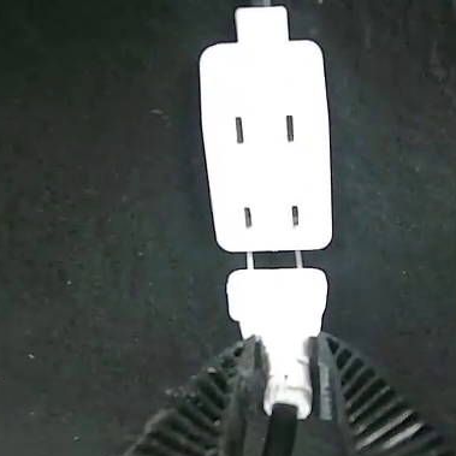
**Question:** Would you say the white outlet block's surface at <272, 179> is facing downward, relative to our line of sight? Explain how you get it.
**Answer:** Normal (right, down, forward): (-0.16, 0.39, -0.91)
Result: Yes.

